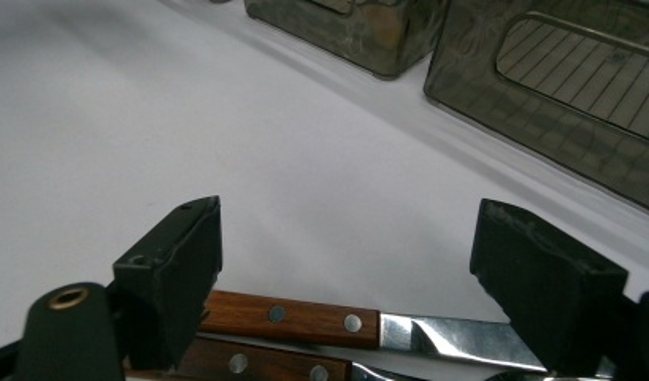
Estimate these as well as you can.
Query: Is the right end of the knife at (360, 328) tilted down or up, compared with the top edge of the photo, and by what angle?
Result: Down by 7°
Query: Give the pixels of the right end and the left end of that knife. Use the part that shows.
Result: (542, 350) and (203, 309)
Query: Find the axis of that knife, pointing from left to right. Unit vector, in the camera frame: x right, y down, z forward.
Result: [0.99, 0.11, 0.00]
